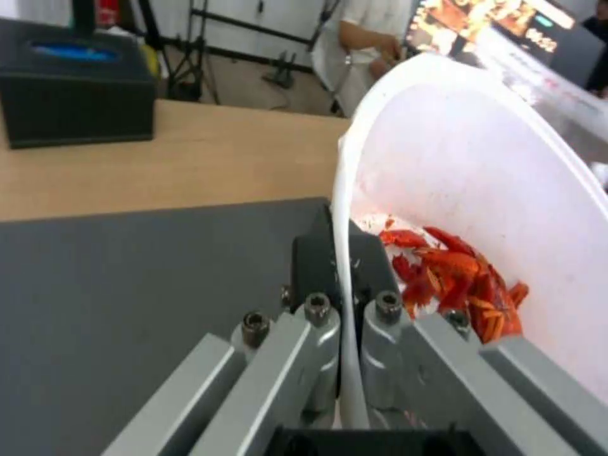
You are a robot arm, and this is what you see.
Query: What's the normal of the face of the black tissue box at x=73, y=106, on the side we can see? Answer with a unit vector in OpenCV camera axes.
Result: x=0.57, y=0.68, z=-0.47
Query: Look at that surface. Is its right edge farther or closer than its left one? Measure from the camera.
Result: Farther.
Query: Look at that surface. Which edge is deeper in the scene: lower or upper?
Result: The lower edge.
